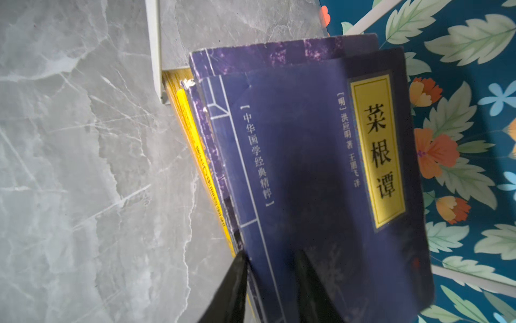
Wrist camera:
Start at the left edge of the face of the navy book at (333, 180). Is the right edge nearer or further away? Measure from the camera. Further away.
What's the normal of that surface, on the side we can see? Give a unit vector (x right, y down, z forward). [0.31, 0.03, -0.95]
